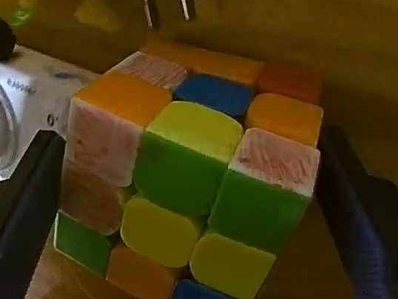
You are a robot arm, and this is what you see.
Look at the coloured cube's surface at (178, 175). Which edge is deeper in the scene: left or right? Left.
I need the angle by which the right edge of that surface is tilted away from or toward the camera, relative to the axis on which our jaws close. 21 degrees toward.
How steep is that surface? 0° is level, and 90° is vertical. 7 degrees.
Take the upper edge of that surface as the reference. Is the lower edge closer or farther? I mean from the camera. Farther.
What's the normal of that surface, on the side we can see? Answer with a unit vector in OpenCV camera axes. x=-0.35, y=0.47, z=-0.81
